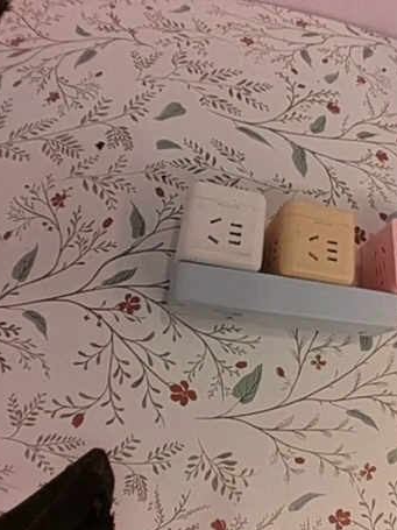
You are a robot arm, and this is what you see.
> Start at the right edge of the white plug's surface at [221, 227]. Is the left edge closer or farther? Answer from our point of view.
Closer.
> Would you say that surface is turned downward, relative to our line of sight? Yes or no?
No.
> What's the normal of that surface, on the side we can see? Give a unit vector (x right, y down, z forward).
x=0.11, y=-0.29, z=-0.95
